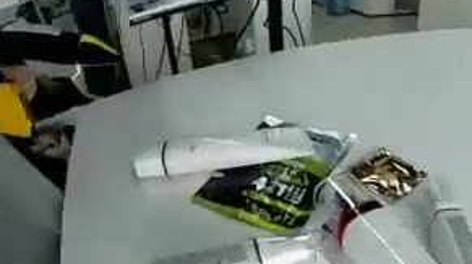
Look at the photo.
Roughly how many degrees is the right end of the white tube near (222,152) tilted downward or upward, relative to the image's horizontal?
8° up
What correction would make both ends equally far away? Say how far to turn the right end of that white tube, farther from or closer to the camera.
0°
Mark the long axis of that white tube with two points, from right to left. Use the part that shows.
(311,140) and (133,166)
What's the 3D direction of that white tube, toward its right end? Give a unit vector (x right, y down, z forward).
[0.99, -0.12, 0.05]
